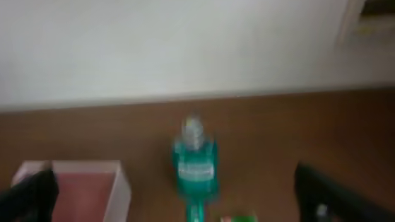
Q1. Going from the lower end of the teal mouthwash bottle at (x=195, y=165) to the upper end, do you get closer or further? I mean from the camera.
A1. closer

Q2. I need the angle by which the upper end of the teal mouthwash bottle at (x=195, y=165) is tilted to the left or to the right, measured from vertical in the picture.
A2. 4° left

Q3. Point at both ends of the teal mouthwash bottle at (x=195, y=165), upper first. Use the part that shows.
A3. (x=191, y=116) and (x=199, y=221)

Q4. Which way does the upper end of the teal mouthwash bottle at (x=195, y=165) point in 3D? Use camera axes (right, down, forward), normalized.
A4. [-0.04, -0.81, -0.58]

